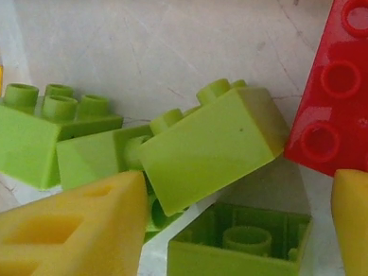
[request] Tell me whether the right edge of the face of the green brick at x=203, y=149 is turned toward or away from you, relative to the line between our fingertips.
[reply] Toward
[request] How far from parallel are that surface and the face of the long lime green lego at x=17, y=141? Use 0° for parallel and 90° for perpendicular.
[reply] 1°
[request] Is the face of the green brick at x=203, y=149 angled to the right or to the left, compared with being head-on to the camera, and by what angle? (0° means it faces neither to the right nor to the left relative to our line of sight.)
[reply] 23° left
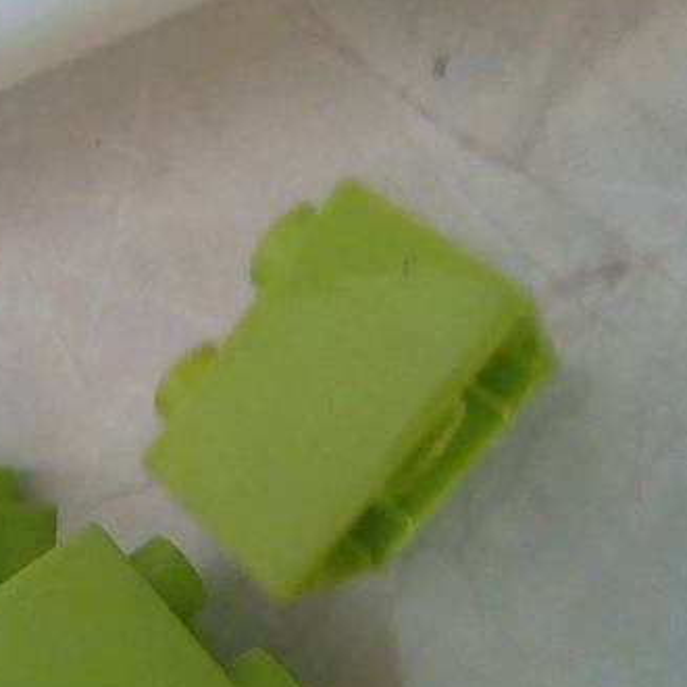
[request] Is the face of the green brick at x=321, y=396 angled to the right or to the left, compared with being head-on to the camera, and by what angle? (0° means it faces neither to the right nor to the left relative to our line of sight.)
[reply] 18° left
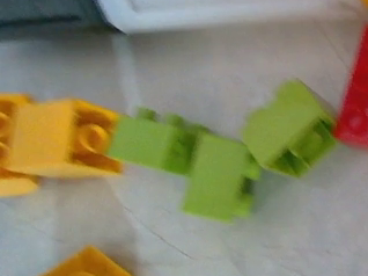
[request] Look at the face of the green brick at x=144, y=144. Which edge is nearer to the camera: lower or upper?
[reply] Lower
